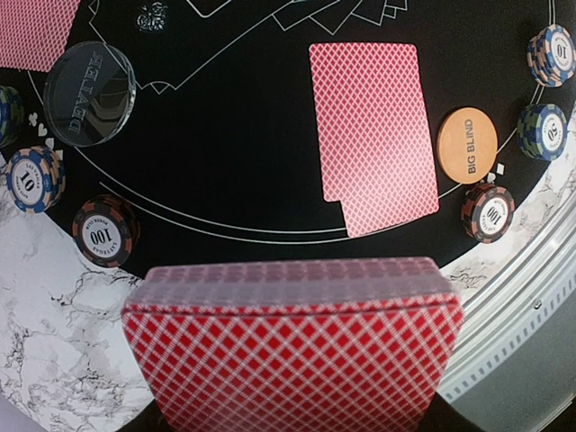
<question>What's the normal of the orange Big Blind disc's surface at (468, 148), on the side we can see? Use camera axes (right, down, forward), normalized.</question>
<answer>(0.06, 0.30, -0.95)</answer>
